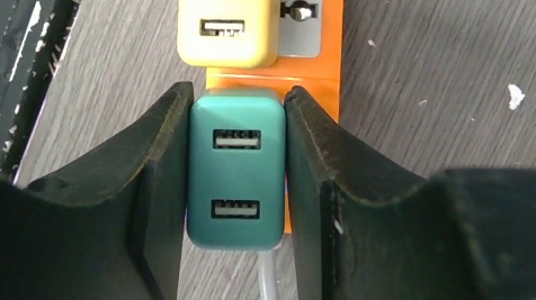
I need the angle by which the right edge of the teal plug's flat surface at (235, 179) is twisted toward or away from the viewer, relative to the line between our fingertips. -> 0 deg.
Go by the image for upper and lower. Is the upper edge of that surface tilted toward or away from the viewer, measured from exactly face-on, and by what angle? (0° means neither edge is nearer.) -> Toward by 12 deg.
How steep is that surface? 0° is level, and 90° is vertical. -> 11 deg.
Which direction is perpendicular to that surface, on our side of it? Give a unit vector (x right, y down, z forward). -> (0.05, 0.16, -0.99)
